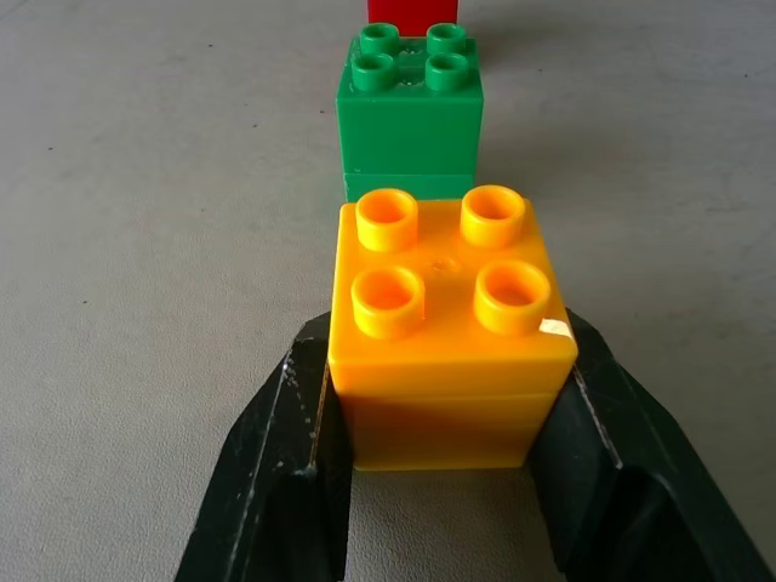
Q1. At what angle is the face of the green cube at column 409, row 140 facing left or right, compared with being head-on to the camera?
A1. left by 2 deg

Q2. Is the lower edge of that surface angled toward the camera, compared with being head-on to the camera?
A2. no

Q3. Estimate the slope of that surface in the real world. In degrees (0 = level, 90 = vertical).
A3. 89 deg

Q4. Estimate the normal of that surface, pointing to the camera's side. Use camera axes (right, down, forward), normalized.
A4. (-0.05, 0.78, -0.63)

